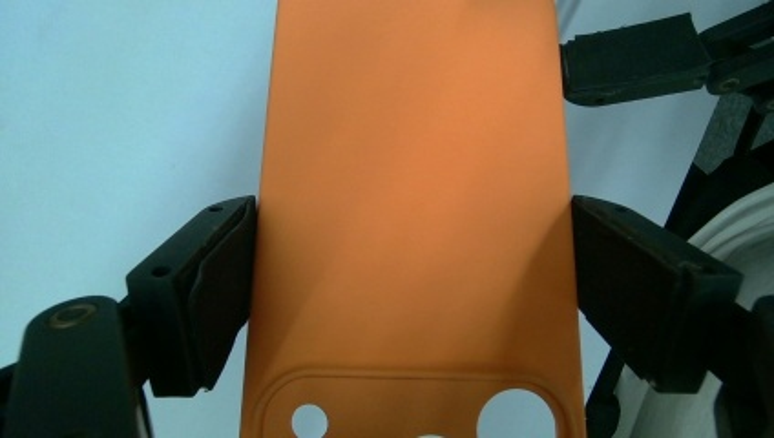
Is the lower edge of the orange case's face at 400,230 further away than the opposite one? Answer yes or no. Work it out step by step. Normal (right, down, forward): x=0.00, y=-0.19, z=-0.98
Result: no
